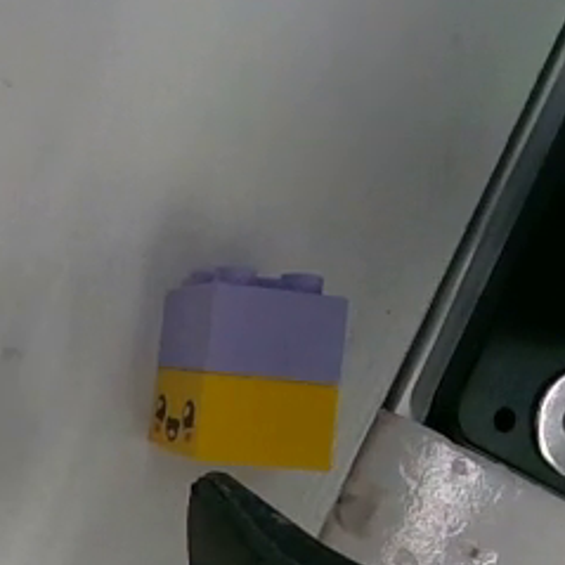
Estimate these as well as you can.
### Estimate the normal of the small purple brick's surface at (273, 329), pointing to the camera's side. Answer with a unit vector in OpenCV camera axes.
x=0.39, y=-0.11, z=-0.91

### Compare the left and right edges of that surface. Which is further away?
Right.

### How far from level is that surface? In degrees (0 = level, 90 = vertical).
5°.

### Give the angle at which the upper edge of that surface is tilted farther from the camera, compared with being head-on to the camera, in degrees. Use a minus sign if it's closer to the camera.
4

